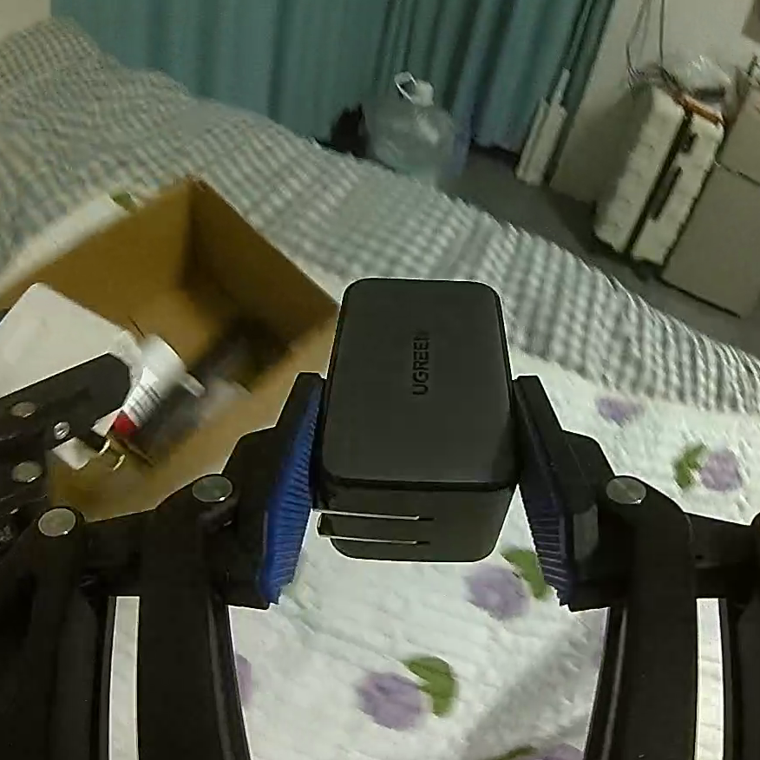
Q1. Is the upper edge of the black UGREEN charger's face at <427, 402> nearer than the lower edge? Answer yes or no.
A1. no

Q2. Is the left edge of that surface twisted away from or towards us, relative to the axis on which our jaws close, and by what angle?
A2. 4° towards

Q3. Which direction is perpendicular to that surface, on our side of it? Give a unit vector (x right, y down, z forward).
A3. (0.03, -0.65, -0.76)

